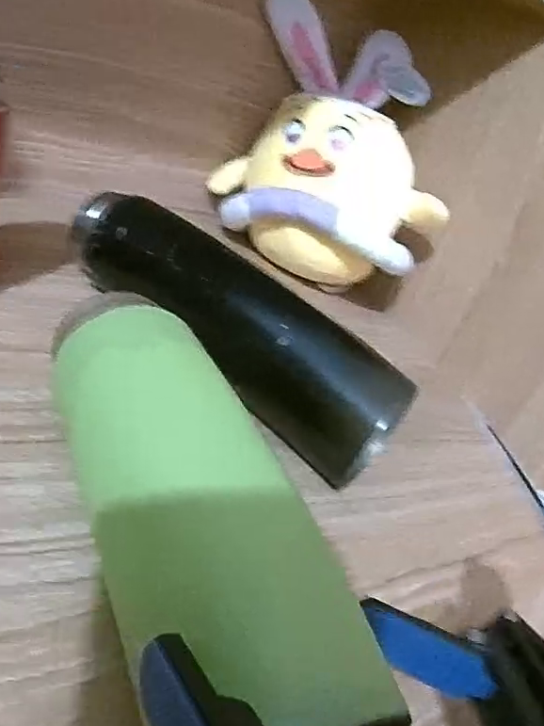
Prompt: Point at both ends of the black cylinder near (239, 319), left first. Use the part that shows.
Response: (84, 205) and (379, 450)

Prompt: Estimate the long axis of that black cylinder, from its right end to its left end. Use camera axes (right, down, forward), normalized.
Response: x=-0.72, y=-0.62, z=0.30

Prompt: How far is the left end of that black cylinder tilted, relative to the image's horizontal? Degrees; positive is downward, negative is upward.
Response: -40

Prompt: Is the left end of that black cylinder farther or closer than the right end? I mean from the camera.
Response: Farther

